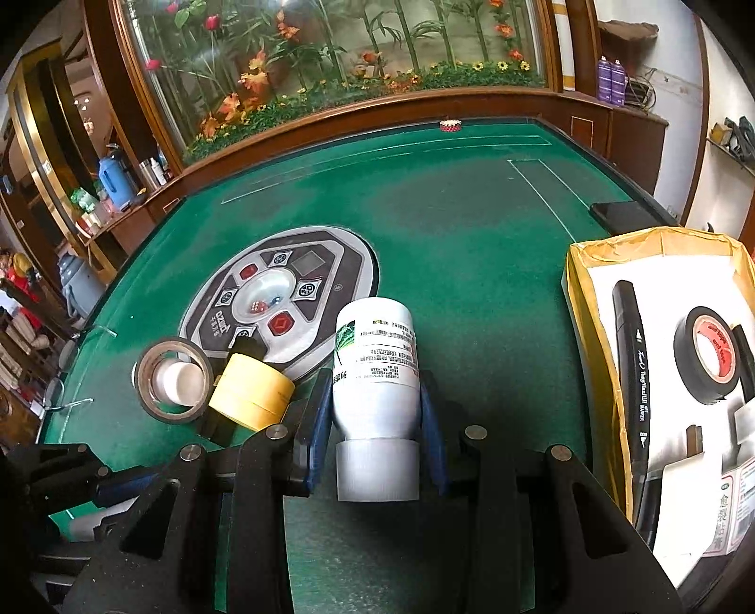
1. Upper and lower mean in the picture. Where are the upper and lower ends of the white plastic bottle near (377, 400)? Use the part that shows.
(377, 296) and (378, 502)
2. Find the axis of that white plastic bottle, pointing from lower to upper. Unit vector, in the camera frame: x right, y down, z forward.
x=-0.01, y=-0.87, z=0.49
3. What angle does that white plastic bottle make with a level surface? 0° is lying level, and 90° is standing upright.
12 degrees
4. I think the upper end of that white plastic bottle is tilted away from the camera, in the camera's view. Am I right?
yes
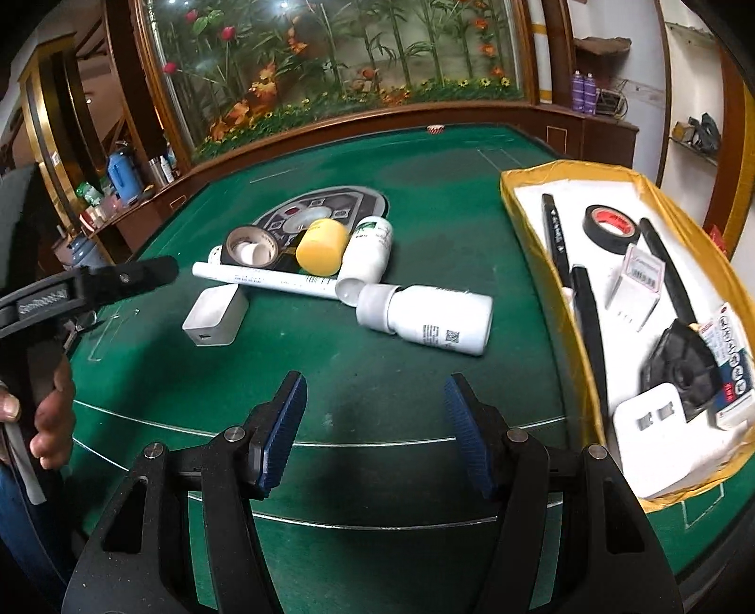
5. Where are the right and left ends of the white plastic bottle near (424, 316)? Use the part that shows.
(490, 327) and (357, 304)
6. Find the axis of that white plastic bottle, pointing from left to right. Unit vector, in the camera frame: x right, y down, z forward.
x=0.85, y=0.15, z=-0.51
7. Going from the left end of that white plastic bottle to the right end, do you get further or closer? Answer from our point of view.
closer
